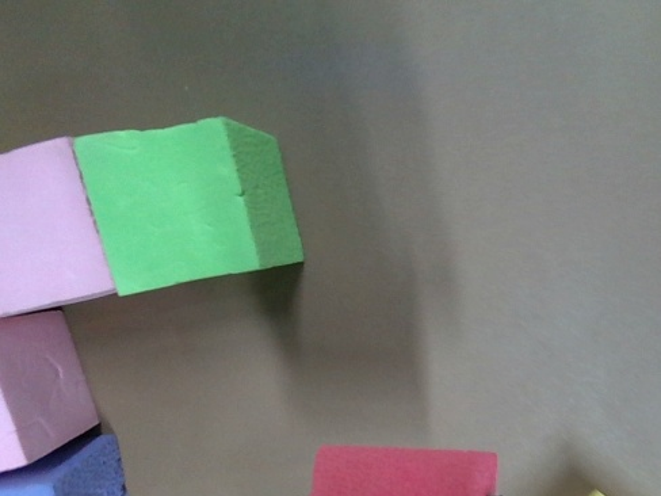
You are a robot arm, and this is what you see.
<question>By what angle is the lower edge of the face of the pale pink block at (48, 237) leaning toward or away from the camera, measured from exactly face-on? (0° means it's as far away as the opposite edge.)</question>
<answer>away by 2 degrees</answer>
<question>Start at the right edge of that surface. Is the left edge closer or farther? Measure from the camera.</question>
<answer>farther</answer>
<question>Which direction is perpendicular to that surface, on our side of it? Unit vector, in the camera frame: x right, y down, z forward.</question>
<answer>[-0.23, 0.02, -0.97]</answer>
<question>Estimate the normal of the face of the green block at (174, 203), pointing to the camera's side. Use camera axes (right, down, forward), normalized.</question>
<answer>[-0.22, 0.01, -0.98]</answer>
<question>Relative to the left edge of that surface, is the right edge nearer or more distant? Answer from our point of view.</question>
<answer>nearer</answer>
